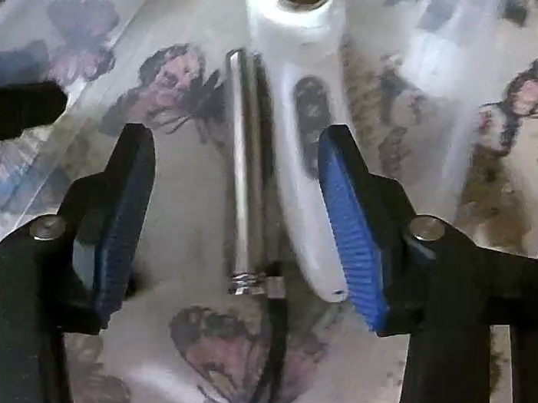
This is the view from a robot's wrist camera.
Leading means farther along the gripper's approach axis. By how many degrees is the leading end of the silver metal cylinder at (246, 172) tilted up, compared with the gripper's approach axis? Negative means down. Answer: 45
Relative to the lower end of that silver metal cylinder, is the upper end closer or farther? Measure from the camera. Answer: farther
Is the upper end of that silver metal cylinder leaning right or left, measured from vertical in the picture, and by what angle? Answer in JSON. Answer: {"direction": "left", "degrees": 1}
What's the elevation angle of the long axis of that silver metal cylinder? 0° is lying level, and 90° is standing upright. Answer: 3 deg
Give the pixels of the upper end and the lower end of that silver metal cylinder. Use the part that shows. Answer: (243, 49) and (248, 294)
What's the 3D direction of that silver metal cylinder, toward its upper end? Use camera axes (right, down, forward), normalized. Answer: x=-0.04, y=-0.99, z=0.16
